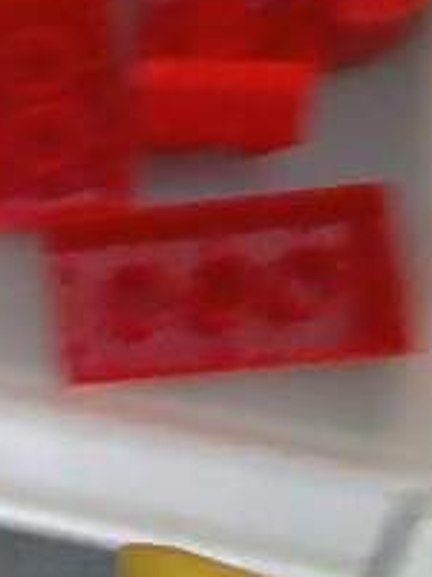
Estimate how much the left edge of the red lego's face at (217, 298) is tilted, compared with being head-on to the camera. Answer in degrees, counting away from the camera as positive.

-1

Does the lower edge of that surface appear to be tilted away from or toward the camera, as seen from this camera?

Toward the camera

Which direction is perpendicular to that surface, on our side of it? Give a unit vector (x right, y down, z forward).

(0.01, -0.15, -0.99)

